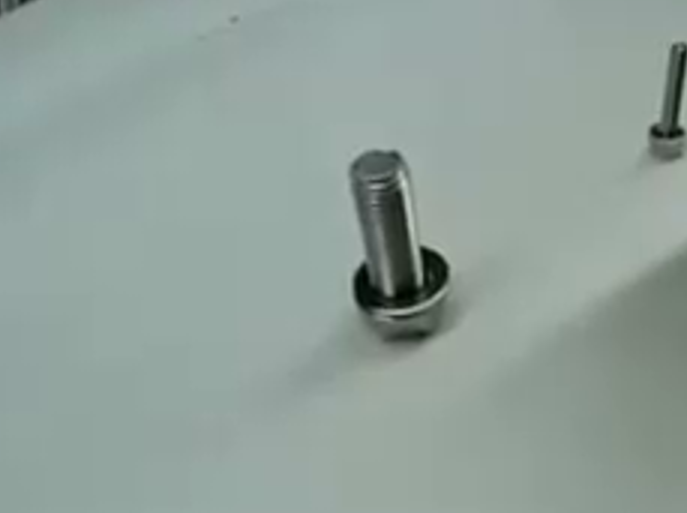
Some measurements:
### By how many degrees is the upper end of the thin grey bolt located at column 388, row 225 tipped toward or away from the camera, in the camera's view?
toward the camera by 34 deg

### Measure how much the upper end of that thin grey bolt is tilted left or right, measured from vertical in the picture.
left by 11 deg

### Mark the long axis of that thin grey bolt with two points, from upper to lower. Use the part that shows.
column 374, row 150 and column 402, row 300

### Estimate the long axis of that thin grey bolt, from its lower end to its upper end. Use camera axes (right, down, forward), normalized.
x=-0.20, y=-0.79, z=-0.58

